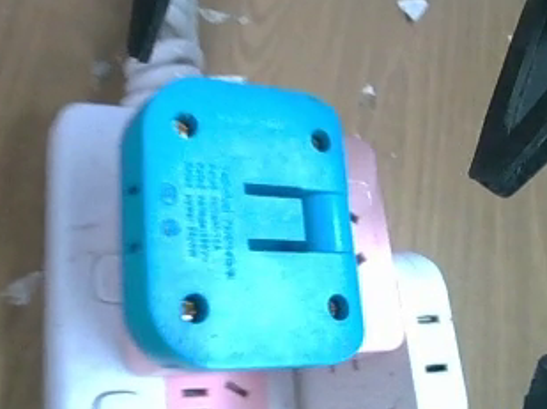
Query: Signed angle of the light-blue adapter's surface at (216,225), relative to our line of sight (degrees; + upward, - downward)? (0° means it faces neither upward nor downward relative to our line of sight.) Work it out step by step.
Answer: Normal (right, down, forward): x=0.53, y=-0.25, z=-0.81
Result: 14
